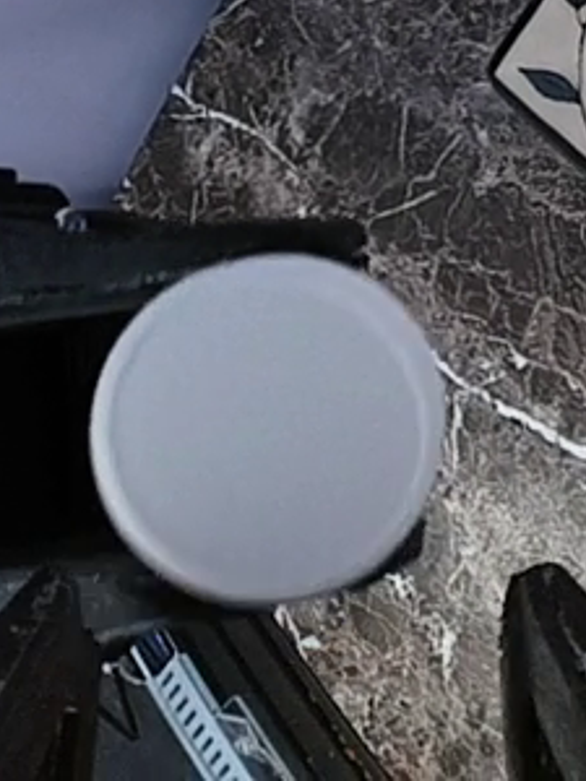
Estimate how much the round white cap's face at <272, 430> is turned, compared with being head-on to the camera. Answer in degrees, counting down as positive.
5

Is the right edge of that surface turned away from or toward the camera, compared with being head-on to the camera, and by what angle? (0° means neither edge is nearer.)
5° toward the camera

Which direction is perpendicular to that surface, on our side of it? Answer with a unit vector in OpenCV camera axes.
x=-0.06, y=0.04, z=-1.00

